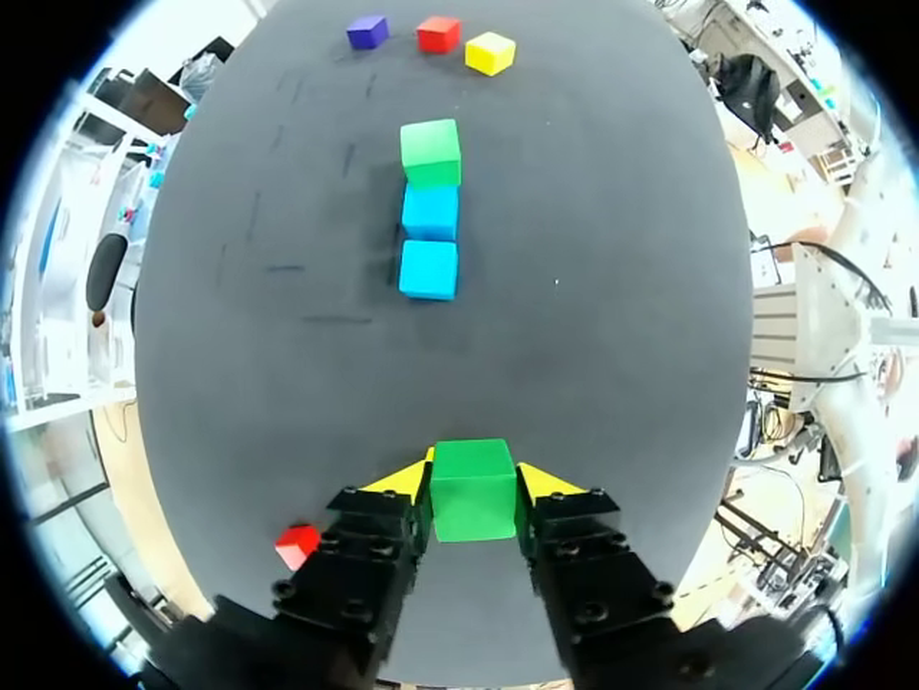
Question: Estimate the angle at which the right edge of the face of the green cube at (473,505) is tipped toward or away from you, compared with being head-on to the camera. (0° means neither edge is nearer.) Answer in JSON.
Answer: {"direction": "toward", "degrees": 1}

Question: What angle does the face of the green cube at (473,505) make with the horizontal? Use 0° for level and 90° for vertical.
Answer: 7°.

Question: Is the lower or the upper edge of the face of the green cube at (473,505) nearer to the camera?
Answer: The upper edge.

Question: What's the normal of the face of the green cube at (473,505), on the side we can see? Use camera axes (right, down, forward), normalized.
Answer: [-0.06, 0.15, -0.99]

